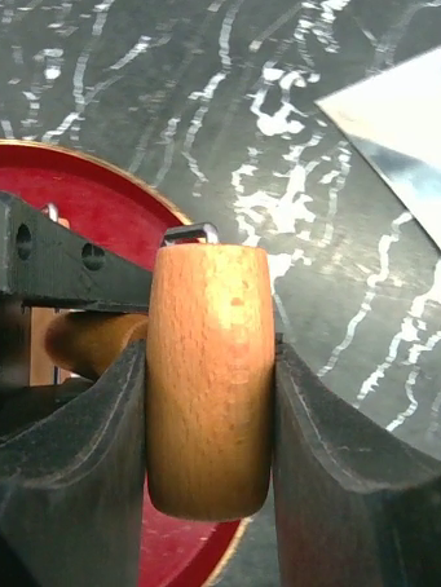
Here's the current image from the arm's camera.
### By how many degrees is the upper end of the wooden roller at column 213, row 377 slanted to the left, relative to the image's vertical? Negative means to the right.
0

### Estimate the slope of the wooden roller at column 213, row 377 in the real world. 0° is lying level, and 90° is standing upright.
8 degrees

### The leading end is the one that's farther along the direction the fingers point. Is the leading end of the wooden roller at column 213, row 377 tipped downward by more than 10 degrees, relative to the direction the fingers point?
no

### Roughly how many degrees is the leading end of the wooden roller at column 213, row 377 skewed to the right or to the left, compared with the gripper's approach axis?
1 degree to the right

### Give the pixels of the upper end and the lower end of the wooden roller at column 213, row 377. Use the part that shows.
column 213, row 243 and column 212, row 520

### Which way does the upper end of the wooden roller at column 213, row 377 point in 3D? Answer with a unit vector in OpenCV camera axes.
(0.00, -0.99, 0.11)

